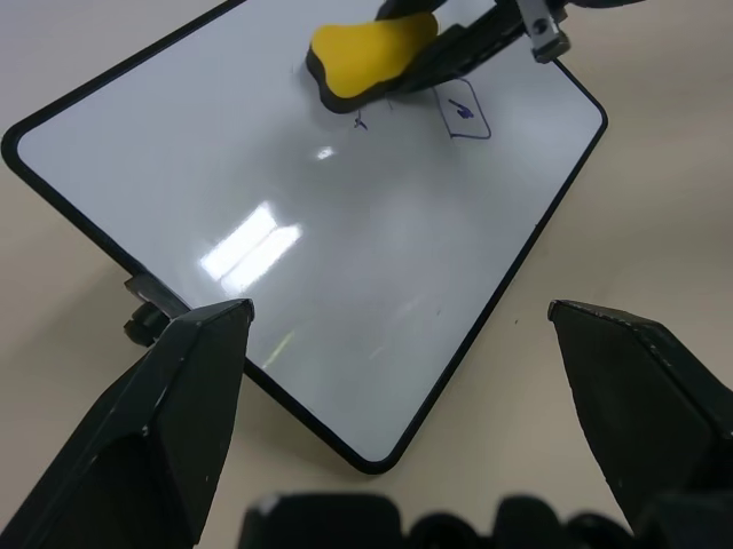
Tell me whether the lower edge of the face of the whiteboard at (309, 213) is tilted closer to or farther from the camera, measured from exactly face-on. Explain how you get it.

Normal (right, down, forward): [0.38, -0.25, -0.89]
Result: Closer.

